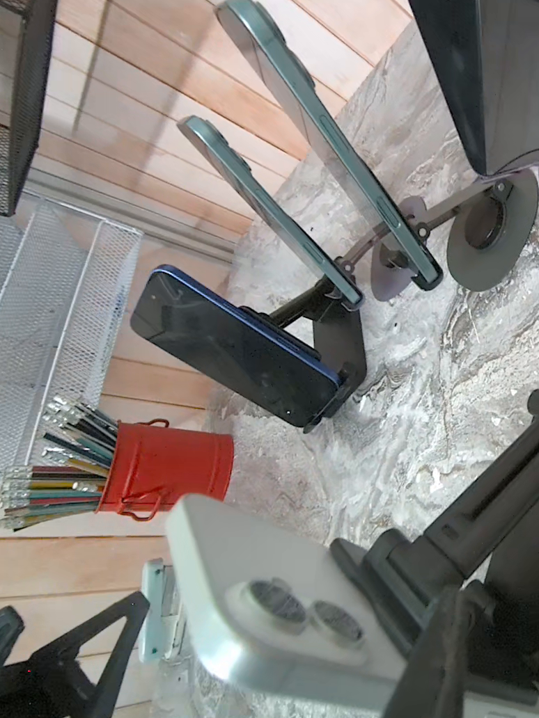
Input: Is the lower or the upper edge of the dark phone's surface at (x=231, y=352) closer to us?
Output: The upper edge.
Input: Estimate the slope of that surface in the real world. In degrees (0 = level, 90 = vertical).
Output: 65 degrees.
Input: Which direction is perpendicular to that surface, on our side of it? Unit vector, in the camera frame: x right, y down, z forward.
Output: x=-0.40, y=0.63, z=-0.67
